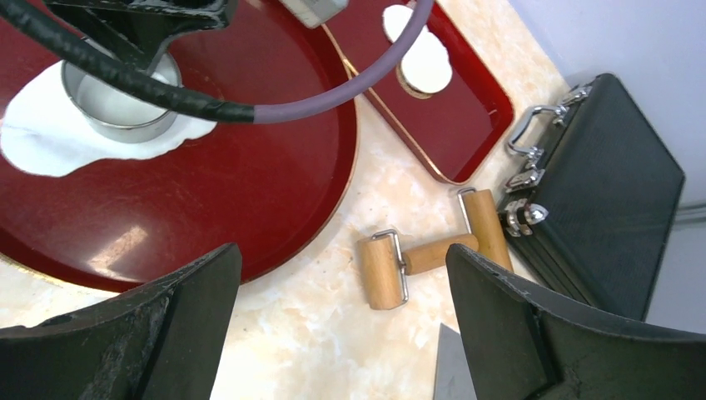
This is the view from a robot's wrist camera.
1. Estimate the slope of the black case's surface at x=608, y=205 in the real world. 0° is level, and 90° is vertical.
1 degree
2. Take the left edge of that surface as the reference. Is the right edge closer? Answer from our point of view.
no
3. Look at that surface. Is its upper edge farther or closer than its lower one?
farther
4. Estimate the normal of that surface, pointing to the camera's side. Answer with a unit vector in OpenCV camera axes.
x=0.43, y=-0.21, z=-0.88
